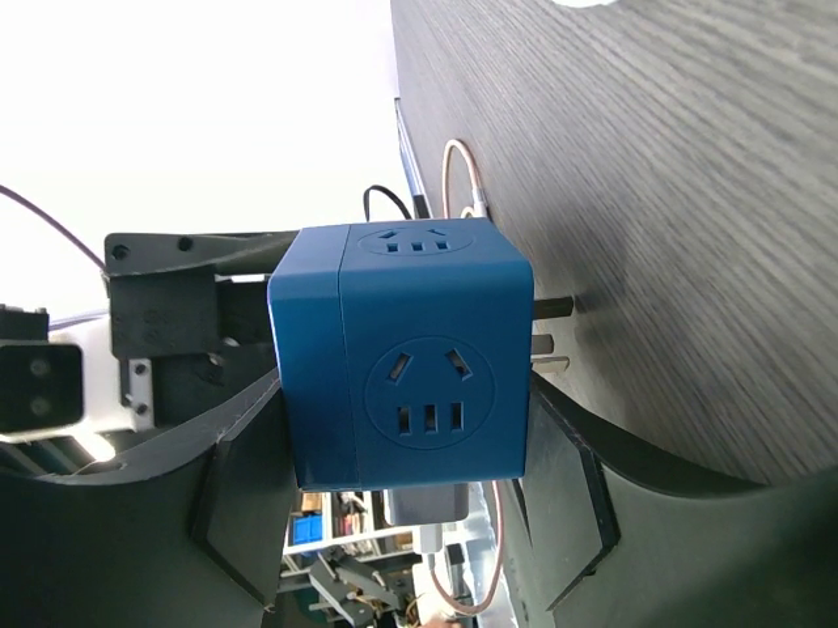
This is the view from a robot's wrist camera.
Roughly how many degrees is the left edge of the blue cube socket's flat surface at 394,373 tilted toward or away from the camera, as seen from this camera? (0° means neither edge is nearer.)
Toward by 1 deg.
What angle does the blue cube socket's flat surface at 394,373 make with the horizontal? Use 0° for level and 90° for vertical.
88 deg.
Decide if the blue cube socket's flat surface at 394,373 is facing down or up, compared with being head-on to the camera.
Down.
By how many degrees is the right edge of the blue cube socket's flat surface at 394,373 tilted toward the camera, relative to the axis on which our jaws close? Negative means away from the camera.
-4
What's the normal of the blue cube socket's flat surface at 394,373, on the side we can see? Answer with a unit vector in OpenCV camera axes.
x=0.06, y=0.33, z=-0.94
